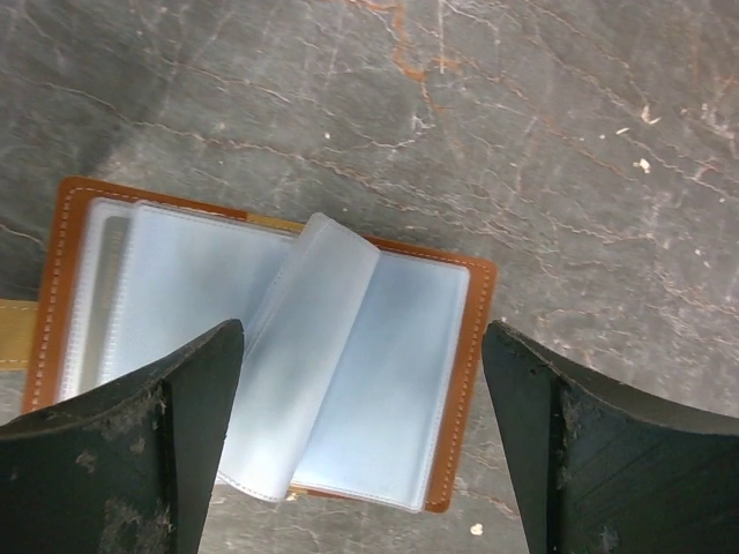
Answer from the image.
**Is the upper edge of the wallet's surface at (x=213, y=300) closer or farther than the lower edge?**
Closer.

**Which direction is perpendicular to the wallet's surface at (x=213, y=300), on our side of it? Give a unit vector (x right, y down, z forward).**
[0.21, 0.12, -0.97]

